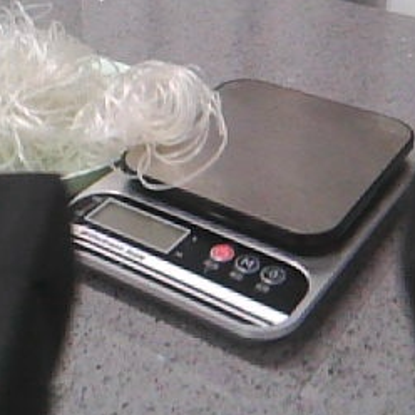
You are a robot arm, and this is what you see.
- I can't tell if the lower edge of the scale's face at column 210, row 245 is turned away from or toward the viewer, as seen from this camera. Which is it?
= toward the viewer
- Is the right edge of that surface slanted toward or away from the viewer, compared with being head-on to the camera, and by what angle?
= 5° toward the viewer
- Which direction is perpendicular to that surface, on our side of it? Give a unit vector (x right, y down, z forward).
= [-0.06, -0.76, -0.65]
